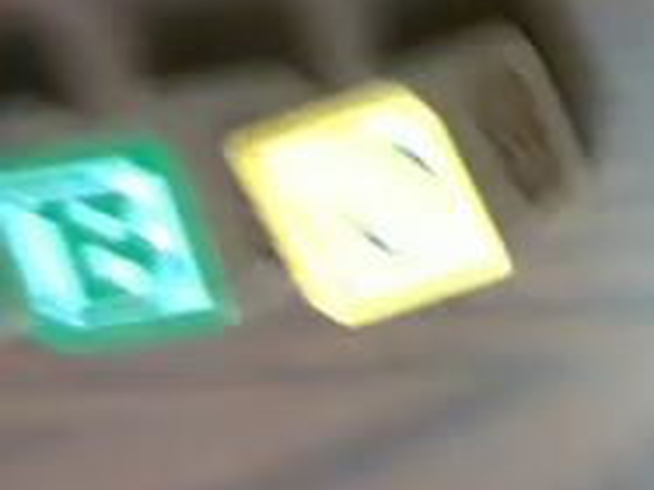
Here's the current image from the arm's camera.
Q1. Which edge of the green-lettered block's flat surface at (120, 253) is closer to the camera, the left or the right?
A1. right

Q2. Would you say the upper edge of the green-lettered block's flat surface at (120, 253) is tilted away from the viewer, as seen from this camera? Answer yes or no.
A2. no

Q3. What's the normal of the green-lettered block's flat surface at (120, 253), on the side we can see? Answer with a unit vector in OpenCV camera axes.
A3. [-0.54, 0.39, -0.75]

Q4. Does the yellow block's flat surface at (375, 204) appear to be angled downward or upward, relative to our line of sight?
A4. down

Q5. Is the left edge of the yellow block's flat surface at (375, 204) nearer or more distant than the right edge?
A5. more distant

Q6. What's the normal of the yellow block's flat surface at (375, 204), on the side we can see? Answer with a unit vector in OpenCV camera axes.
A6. [-0.51, 0.45, -0.73]

